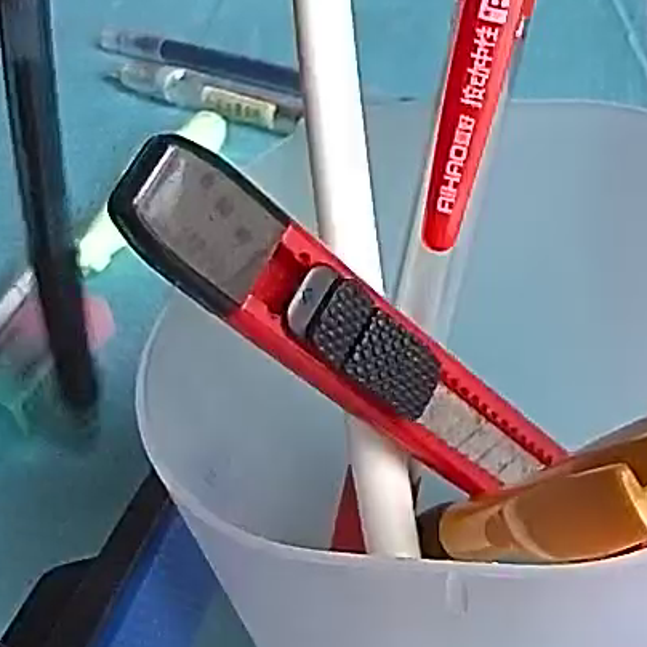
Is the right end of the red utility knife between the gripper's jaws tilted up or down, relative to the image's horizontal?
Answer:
down
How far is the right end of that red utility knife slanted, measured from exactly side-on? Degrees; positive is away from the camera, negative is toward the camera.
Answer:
33
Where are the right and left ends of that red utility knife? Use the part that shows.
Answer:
(x=542, y=485) and (x=126, y=166)
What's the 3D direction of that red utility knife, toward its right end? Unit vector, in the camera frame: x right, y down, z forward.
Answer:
x=0.69, y=0.53, z=0.50
